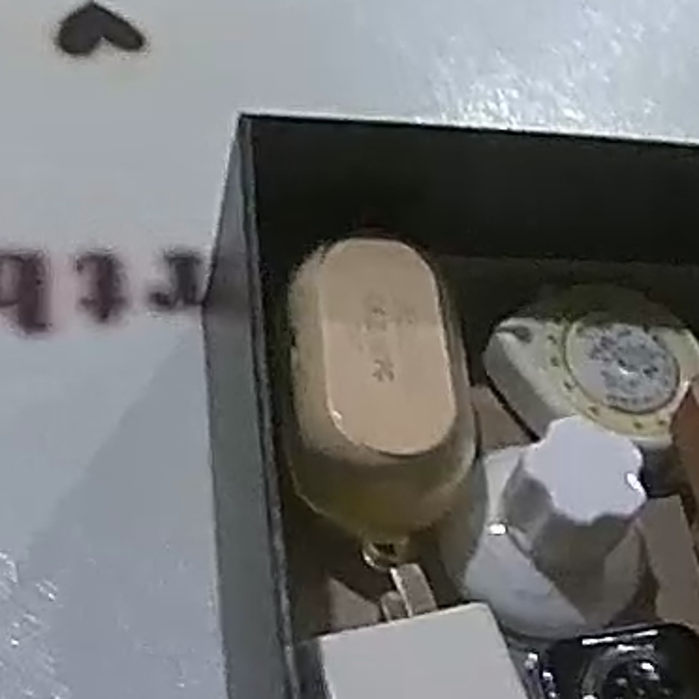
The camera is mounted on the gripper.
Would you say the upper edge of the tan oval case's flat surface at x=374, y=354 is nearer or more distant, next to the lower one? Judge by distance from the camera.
More distant.
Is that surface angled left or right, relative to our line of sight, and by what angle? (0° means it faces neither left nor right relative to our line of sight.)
15 degrees right.
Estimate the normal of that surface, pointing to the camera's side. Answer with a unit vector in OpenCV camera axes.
x=0.20, y=-0.59, z=-0.78
